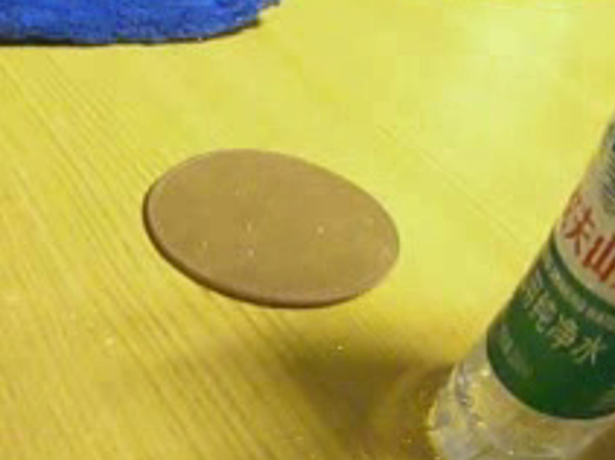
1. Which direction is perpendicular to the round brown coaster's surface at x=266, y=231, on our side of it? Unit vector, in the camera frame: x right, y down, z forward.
x=0.32, y=-0.77, z=-0.55
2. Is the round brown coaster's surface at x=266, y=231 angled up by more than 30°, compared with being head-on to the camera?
Yep.
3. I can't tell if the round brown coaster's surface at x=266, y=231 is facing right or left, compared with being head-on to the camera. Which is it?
Right.
